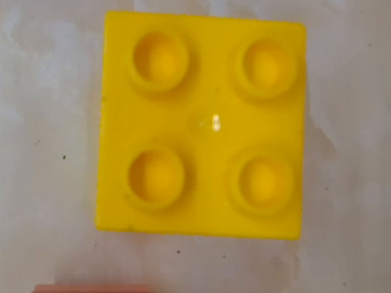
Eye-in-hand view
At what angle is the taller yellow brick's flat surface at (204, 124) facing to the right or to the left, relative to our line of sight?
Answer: Right by 13°
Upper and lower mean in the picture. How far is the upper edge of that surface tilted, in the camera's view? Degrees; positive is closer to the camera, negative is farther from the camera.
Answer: -6
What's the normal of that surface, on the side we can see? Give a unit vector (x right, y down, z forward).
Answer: x=0.21, y=-0.07, z=-0.97
